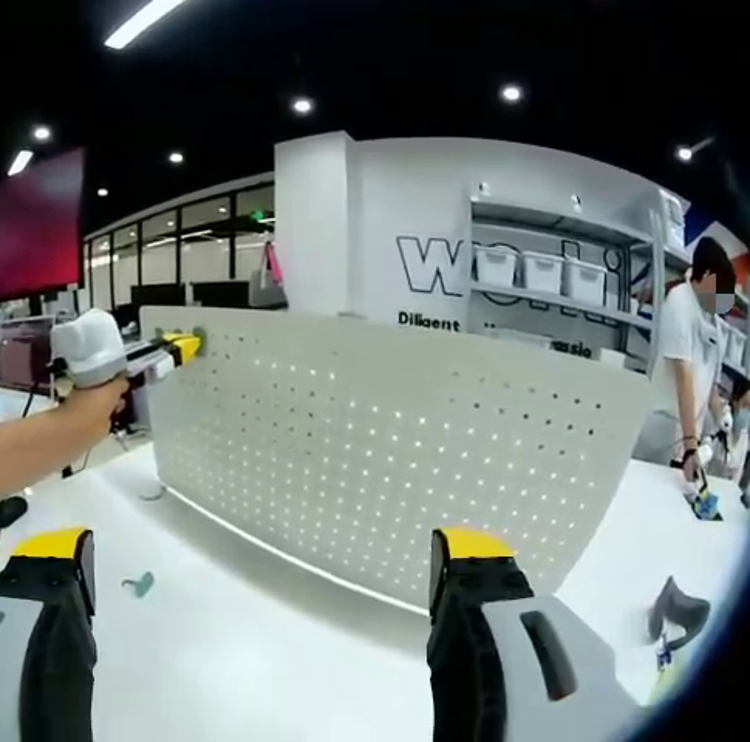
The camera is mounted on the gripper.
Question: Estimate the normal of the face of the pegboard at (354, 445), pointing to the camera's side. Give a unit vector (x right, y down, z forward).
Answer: x=-0.31, y=0.21, z=-0.93

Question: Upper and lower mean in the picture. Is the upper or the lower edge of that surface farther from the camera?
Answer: The lower edge

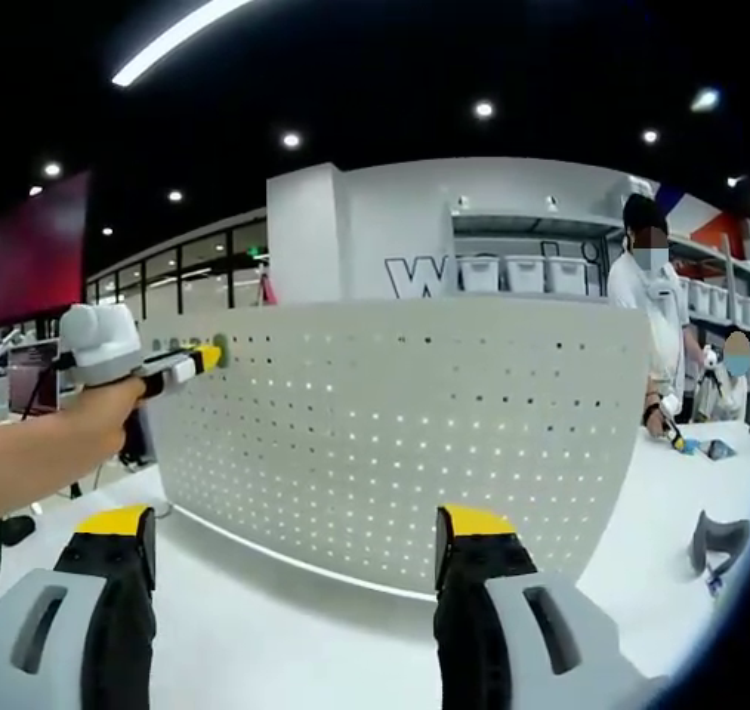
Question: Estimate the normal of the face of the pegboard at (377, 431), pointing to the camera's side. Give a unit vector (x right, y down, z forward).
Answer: x=-0.29, y=0.13, z=-0.95

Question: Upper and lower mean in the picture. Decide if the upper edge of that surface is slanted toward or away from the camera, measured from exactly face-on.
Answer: Toward the camera

